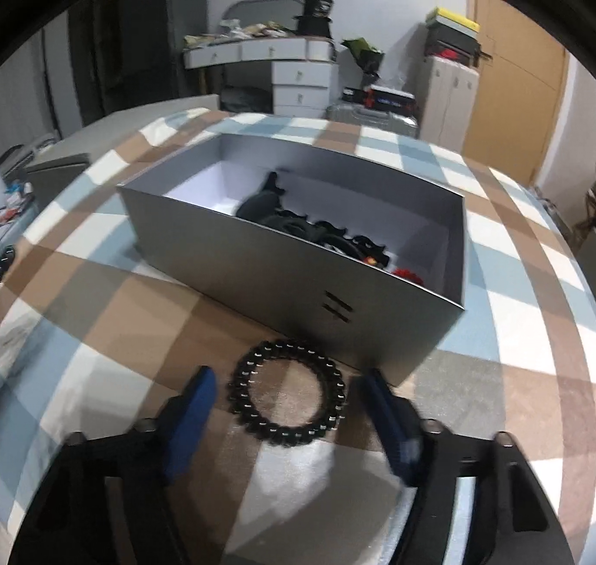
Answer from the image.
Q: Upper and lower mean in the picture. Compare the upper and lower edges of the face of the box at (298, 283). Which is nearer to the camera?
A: The upper edge.
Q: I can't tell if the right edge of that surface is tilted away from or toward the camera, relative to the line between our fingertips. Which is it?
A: Toward the camera.
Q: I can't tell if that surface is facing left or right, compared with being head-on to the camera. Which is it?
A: Left.
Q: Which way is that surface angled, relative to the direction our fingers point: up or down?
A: Down.
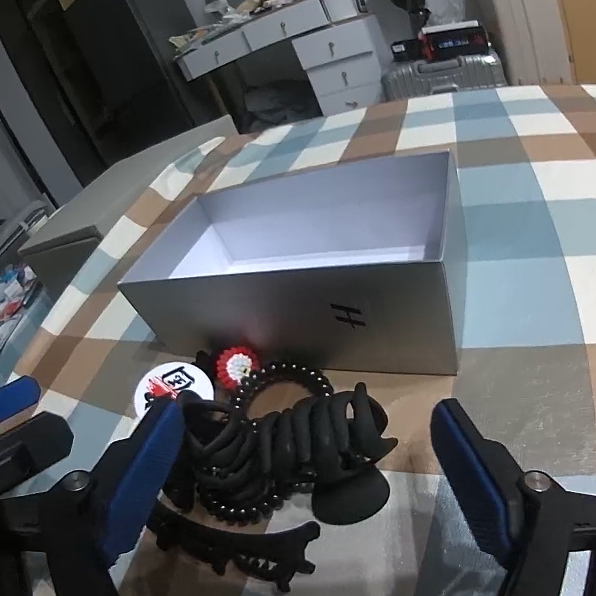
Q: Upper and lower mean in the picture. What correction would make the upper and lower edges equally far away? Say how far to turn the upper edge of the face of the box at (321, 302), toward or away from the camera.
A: Turn it 47 degrees away from the camera.
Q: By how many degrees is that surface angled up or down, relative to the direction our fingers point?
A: 32 degrees down.
